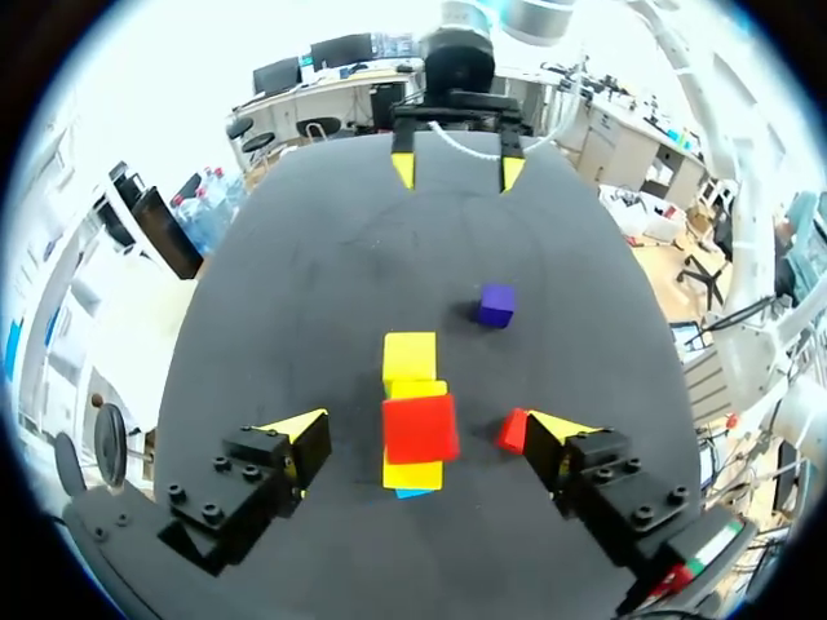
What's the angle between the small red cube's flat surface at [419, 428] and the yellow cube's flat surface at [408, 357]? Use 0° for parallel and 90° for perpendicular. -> 5 degrees.
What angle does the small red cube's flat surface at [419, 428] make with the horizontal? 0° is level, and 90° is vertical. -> 5 degrees.
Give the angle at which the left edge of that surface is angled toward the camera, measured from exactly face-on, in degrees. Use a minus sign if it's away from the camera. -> -2
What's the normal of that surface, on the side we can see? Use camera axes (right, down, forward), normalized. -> (-0.05, -0.47, -0.88)
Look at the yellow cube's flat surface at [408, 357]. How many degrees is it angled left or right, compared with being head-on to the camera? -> Left by 4 degrees.
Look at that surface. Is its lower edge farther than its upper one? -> Nope.
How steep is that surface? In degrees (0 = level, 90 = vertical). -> 1 degree.
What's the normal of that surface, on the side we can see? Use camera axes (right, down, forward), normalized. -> (-0.04, -0.54, -0.84)
